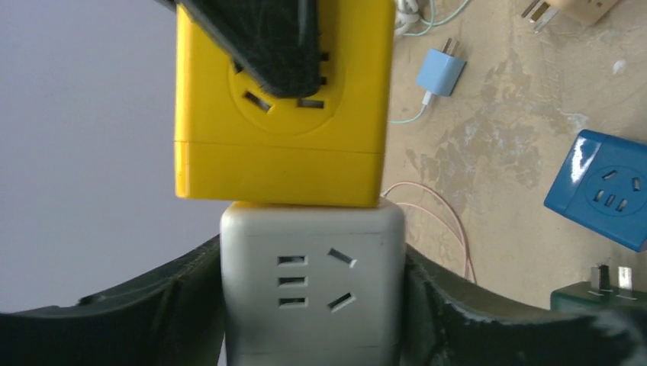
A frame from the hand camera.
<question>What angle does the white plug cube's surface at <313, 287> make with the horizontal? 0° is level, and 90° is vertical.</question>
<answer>64 deg</answer>
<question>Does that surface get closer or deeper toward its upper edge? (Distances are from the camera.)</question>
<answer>closer</answer>
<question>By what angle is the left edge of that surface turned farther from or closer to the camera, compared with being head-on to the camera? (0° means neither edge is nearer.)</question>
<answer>closer by 1 deg</answer>
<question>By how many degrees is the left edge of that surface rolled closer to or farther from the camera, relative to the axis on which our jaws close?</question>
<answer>closer by 3 deg</answer>
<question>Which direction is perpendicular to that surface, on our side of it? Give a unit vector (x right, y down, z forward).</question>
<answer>x=0.05, y=0.15, z=-0.99</answer>
